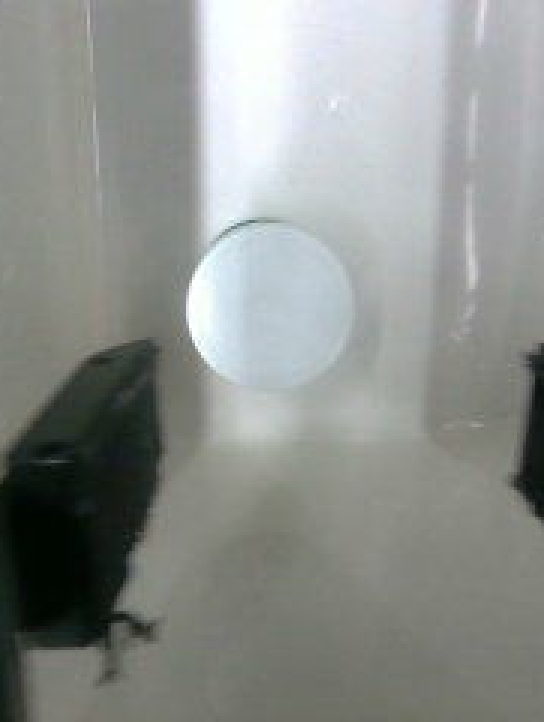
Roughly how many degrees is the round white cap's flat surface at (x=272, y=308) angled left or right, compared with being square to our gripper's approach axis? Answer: 2 degrees right.
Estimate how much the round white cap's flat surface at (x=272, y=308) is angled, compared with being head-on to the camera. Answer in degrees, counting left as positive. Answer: -1
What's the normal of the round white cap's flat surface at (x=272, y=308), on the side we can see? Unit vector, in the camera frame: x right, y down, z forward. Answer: (0.02, 0.19, -0.98)
